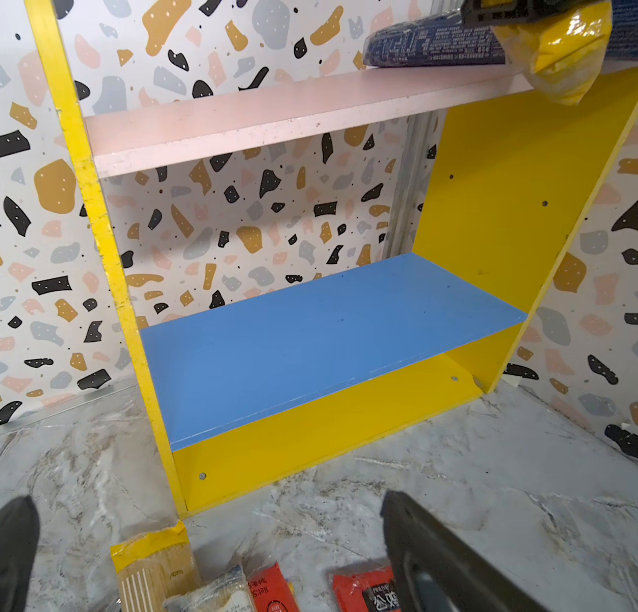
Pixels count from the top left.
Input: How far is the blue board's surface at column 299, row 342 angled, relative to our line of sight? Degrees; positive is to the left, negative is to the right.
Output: -6
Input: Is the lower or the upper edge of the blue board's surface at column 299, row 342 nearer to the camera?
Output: Lower
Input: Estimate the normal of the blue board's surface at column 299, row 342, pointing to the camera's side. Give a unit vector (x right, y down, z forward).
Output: x=0.09, y=-0.82, z=-0.57
